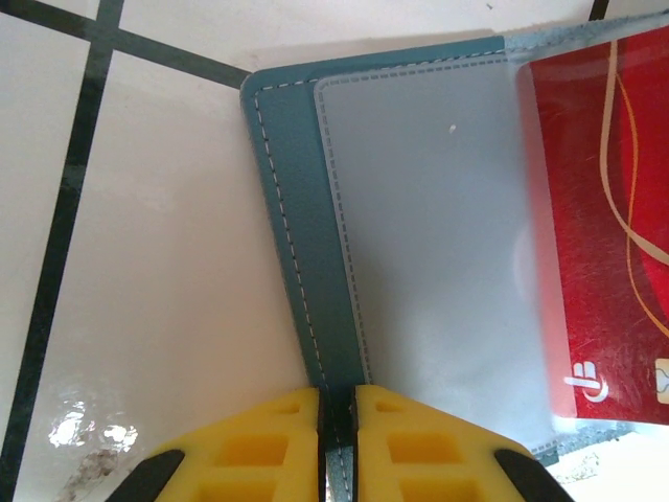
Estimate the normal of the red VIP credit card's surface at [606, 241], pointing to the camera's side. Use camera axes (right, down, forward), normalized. (-0.43, 0.19, -0.88)
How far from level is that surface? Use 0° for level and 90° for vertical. 37°
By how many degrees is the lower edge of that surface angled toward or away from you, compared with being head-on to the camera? 10° away
